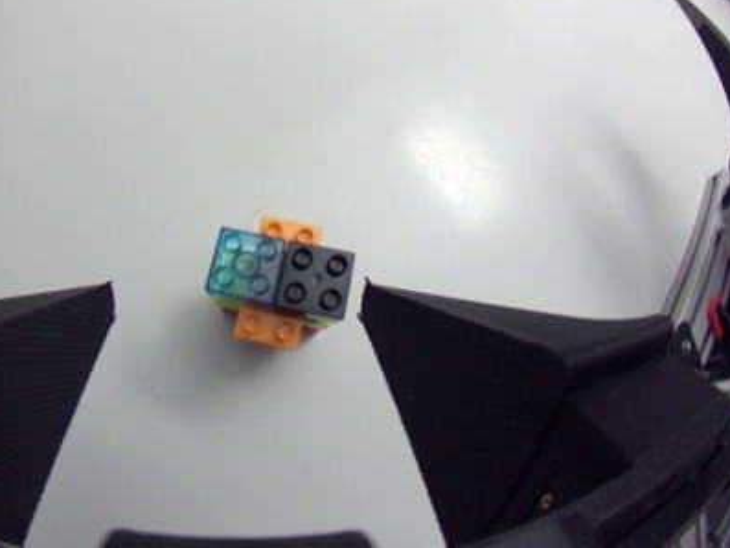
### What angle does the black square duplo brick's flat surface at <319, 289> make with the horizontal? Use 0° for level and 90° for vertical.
10°

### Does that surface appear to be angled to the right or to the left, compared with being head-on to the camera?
Right

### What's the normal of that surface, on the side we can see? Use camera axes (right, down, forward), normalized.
x=0.25, y=-0.03, z=-0.97

